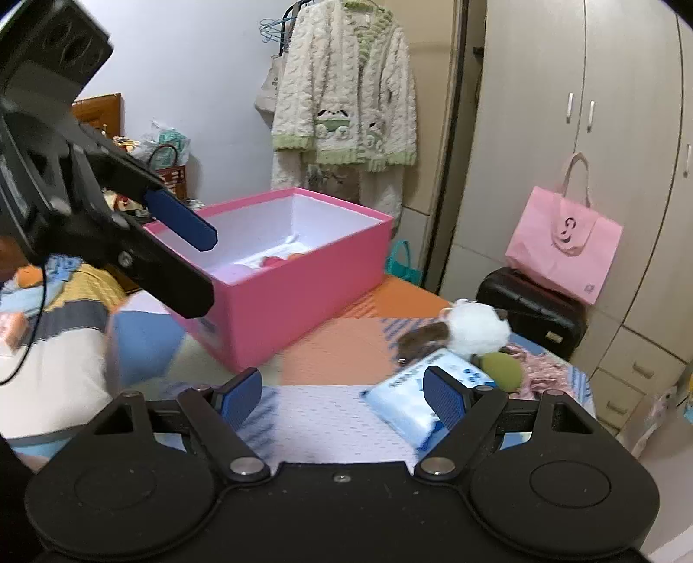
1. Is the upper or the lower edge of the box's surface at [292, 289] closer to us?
the upper edge
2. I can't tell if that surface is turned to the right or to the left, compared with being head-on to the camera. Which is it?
to the right
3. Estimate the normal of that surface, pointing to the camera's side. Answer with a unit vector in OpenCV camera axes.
[0.80, 0.37, -0.47]
